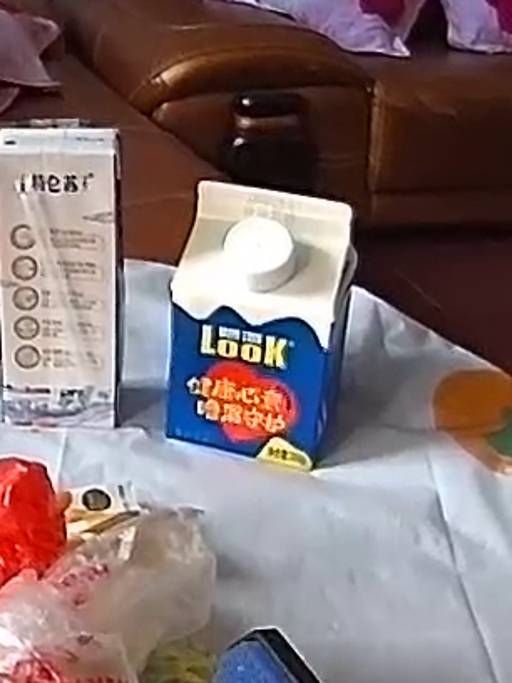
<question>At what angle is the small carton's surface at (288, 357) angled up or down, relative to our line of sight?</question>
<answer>26° down</answer>
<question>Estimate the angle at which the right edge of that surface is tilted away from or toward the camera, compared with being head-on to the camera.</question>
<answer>13° toward</answer>
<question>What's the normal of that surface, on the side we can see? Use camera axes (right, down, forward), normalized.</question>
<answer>[-0.23, 0.41, -0.88]</answer>
